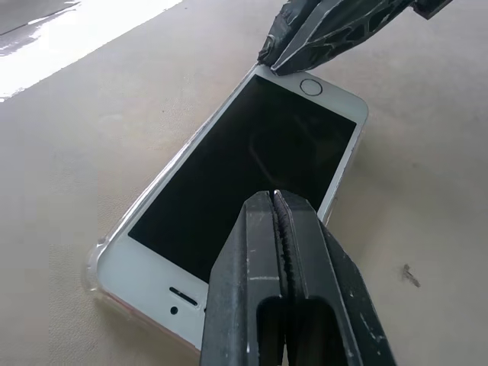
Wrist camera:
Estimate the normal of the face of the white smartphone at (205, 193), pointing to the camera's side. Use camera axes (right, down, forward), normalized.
x=0.17, y=-0.47, z=-0.87
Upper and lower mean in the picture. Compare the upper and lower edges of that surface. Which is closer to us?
the lower edge
